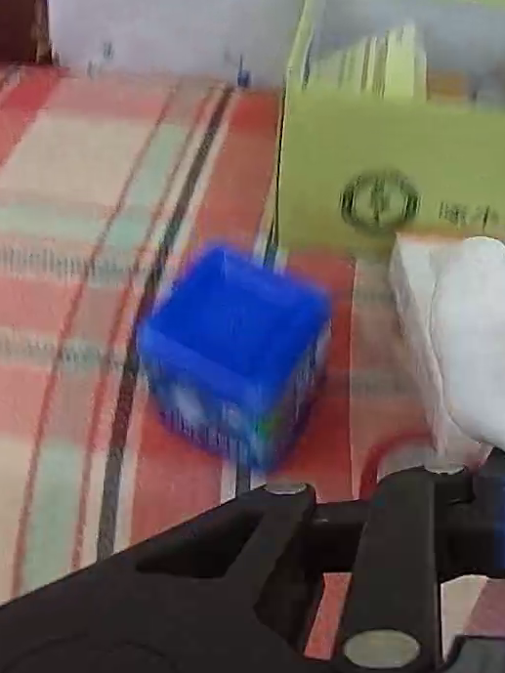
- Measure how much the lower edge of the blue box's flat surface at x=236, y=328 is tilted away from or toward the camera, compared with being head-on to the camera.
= 35° toward
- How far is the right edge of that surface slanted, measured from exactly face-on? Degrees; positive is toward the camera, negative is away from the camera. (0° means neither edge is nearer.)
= 2
